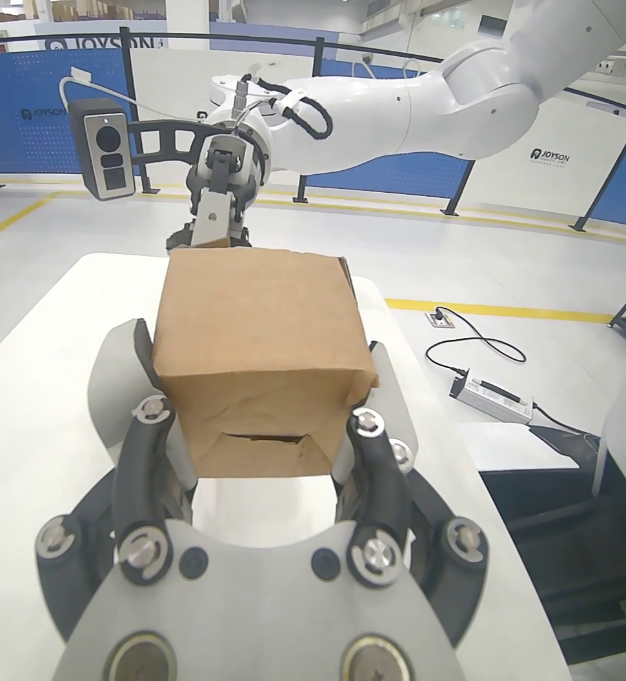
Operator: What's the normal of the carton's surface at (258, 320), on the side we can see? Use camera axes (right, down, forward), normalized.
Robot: x=0.15, y=-0.66, z=-0.74
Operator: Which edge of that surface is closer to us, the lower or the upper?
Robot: lower
